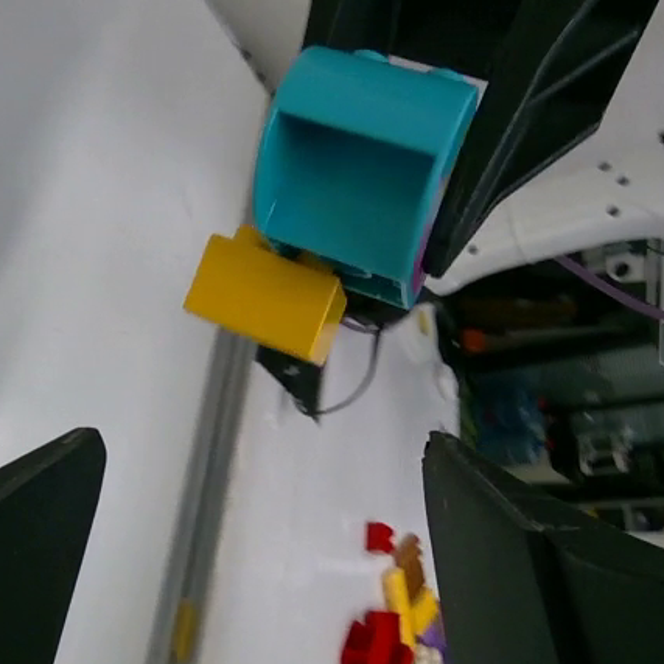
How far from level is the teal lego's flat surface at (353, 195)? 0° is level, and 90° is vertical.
88 degrees
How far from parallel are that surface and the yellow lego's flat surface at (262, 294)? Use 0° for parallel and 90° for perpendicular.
21 degrees
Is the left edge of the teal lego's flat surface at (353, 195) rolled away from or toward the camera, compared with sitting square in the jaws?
Away
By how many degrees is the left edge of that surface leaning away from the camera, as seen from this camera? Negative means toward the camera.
19
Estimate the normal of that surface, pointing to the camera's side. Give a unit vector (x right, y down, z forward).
x=-0.36, y=0.20, z=-0.91
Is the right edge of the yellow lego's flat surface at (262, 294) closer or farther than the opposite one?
Closer
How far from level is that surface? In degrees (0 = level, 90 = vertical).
70 degrees
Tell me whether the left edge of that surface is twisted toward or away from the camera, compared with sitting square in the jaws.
Away
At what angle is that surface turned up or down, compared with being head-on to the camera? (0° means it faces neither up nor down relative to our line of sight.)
7 degrees up
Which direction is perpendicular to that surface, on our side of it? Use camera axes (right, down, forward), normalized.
x=-0.10, y=-0.05, z=-0.99
